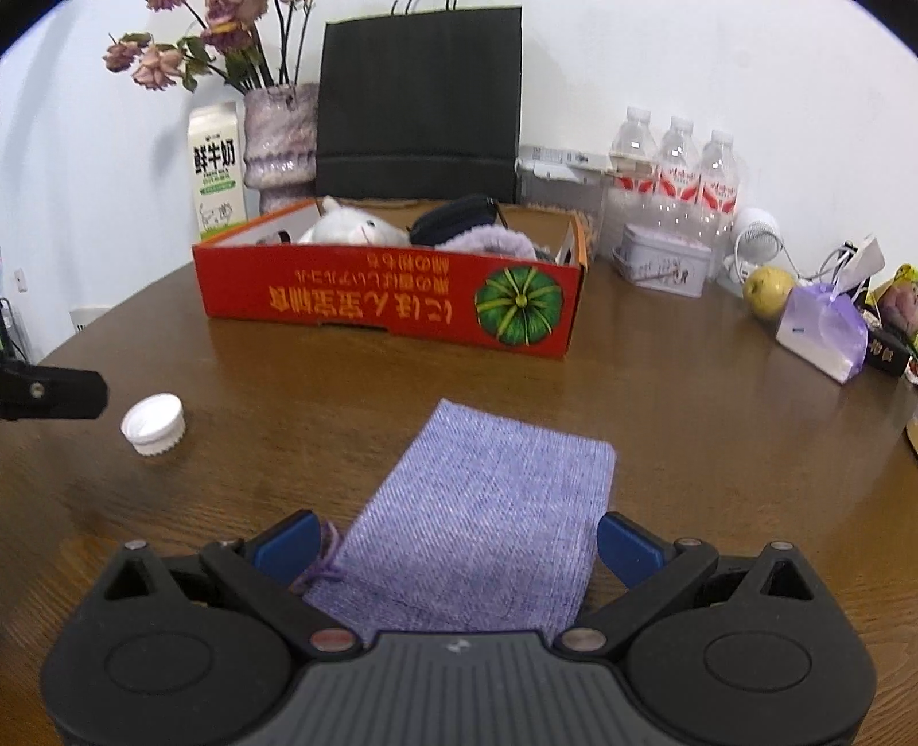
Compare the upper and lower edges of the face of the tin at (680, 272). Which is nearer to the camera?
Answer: the upper edge
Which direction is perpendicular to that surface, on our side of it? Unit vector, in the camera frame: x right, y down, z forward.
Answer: [-0.09, 0.46, -0.88]
